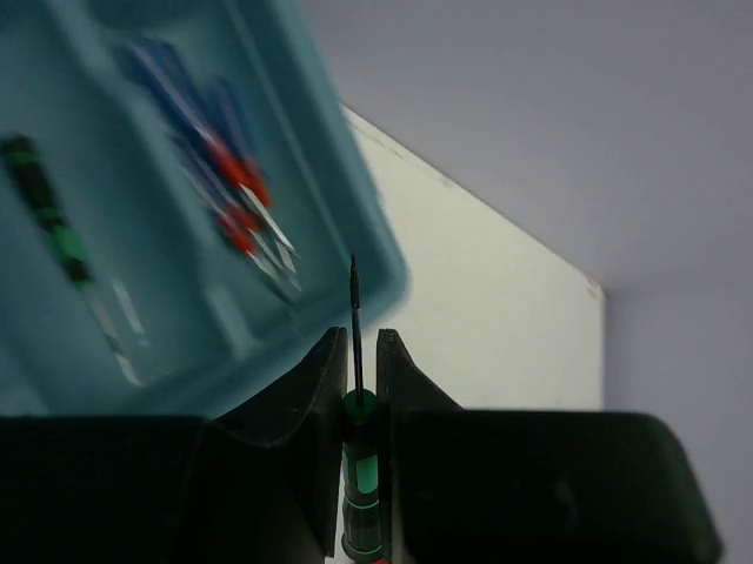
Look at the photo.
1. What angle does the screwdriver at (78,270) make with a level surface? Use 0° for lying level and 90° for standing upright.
1 deg
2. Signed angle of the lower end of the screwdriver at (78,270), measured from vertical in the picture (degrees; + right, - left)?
27
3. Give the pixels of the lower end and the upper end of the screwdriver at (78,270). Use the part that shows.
(137,387) and (10,136)
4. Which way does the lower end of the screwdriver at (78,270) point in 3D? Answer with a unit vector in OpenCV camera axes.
(0.33, 0.92, 0.21)
